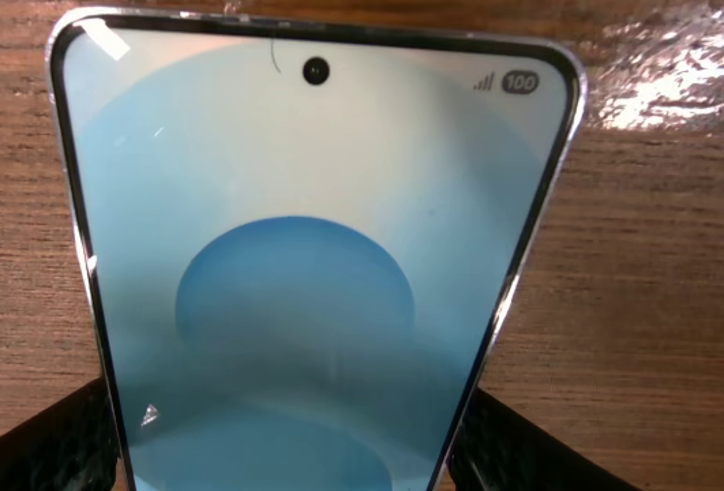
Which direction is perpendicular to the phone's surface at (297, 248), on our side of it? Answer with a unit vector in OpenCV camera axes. (0.16, 0.44, -0.88)
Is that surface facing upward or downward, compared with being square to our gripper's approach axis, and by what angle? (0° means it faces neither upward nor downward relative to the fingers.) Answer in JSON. {"direction": "none", "degrees": 0}
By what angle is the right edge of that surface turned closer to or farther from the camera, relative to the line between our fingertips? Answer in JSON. {"direction": "farther", "degrees": 1}
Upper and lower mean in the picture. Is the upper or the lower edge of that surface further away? the lower edge
